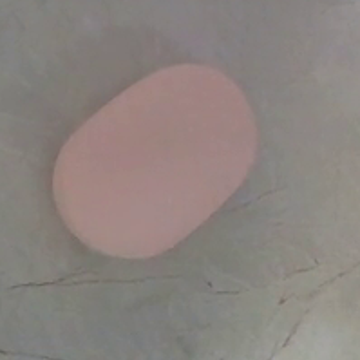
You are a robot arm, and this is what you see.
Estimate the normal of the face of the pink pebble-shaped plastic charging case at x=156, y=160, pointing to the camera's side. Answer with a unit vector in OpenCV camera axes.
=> [0.36, 0.03, -0.93]
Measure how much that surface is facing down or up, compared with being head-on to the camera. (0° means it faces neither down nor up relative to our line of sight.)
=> 1 degree down
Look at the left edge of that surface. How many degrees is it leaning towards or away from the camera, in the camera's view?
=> 19 degrees towards
